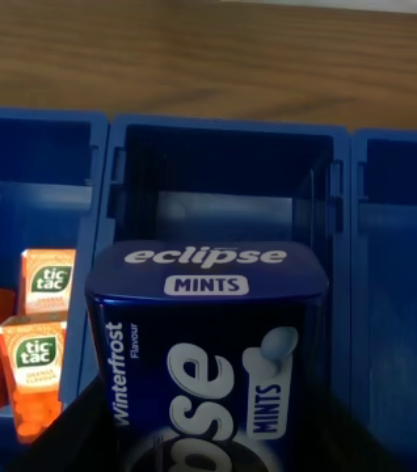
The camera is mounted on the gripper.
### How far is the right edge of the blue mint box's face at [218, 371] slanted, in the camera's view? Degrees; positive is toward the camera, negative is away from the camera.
-2

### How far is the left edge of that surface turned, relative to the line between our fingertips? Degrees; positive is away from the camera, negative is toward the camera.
-2

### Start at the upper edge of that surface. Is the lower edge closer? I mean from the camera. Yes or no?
No

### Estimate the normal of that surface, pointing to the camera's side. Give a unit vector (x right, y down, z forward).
[0.00, 0.31, -0.95]

